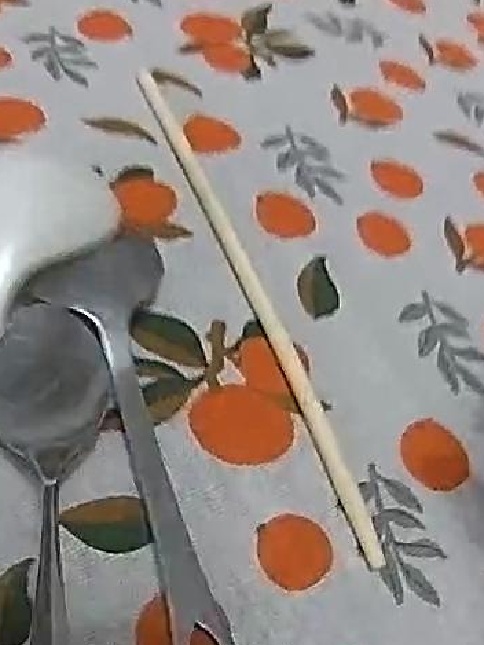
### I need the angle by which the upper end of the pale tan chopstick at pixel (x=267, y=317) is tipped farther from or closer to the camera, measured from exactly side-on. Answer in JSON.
{"direction": "farther", "degrees": 36}

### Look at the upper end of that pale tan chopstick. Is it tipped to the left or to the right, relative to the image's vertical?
left

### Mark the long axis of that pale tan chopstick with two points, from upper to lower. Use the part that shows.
(x=139, y=74) and (x=379, y=569)

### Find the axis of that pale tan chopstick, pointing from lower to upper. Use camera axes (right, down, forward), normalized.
[-0.35, -0.77, 0.54]

